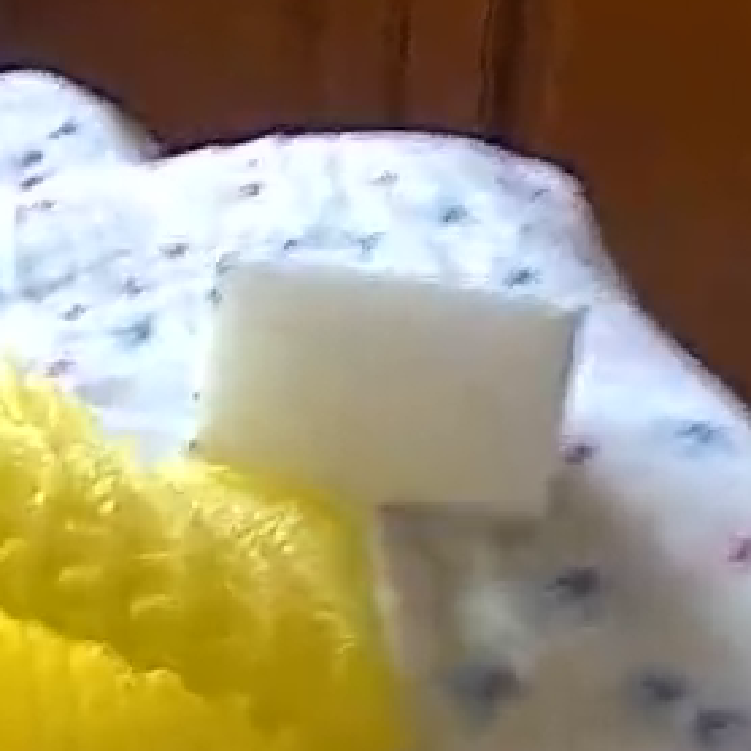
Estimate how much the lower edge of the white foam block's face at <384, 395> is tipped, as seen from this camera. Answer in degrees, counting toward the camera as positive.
-6
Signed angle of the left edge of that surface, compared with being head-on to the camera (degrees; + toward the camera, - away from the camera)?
1
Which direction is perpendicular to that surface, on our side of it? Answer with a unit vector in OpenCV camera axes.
x=0.01, y=0.09, z=-1.00
